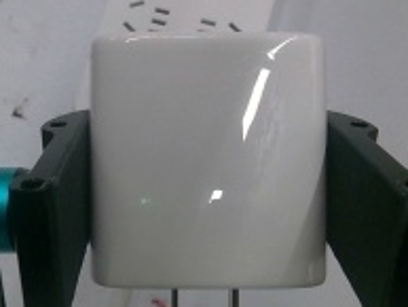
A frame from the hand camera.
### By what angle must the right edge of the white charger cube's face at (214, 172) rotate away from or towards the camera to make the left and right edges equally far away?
Turn it 5° towards the camera.

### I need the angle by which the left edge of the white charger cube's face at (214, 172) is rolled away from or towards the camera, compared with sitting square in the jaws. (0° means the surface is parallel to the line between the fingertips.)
1° away.

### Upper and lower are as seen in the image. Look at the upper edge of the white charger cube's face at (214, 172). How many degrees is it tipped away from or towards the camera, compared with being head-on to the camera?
3° towards.

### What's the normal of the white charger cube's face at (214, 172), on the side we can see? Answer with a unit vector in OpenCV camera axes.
x=0.07, y=0.01, z=-1.00

